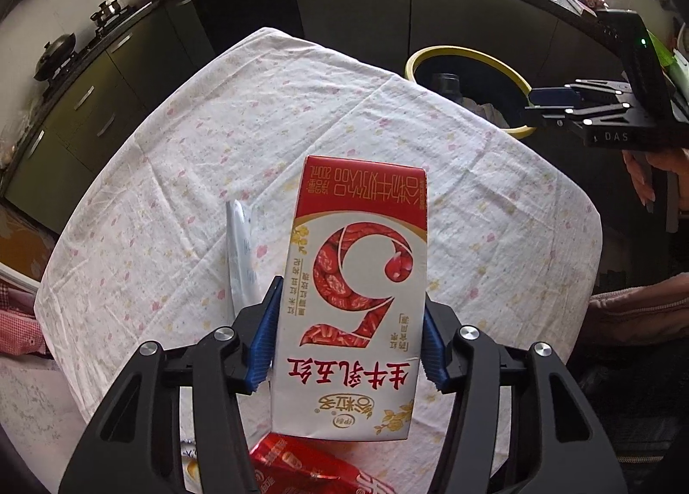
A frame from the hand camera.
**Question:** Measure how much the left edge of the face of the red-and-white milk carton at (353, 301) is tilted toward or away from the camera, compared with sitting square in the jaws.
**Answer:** 1 degree toward

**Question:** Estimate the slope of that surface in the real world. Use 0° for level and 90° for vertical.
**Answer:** 9 degrees

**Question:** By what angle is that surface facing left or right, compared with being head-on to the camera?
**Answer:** 4 degrees right

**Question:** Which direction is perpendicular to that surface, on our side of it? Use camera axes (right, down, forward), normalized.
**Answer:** (0.04, -0.22, -0.97)

